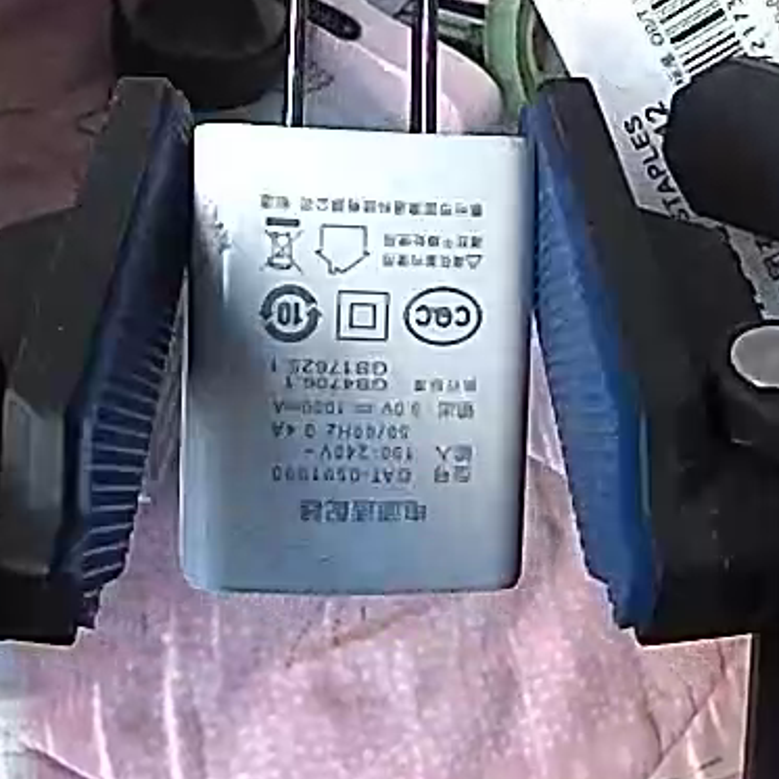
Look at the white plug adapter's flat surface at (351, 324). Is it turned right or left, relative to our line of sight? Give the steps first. Normal (right, down, forward): (0.19, 0.37, -0.91)
Result: Right
